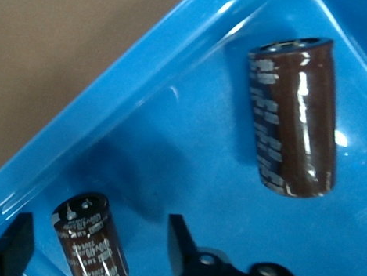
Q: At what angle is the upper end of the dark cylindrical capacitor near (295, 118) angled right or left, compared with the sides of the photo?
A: left by 3°
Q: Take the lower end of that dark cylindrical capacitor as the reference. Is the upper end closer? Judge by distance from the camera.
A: yep
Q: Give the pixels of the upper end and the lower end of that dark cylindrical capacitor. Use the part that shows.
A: (290, 40) and (300, 196)
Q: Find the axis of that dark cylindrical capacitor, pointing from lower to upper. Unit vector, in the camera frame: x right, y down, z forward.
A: [-0.16, -0.91, -0.39]
